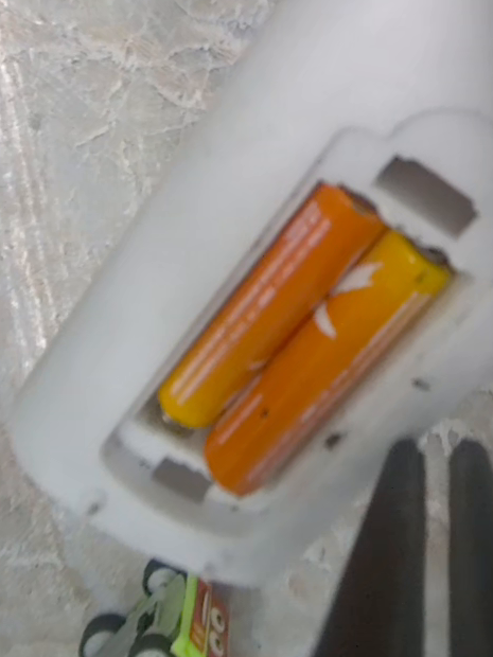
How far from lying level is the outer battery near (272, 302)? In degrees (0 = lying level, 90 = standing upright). 23°
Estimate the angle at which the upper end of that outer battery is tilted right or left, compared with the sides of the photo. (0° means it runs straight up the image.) 39° right
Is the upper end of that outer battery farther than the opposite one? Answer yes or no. no
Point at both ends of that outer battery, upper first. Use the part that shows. (359, 195) and (172, 423)
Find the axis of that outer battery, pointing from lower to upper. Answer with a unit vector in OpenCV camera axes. [0.48, -0.55, -0.68]
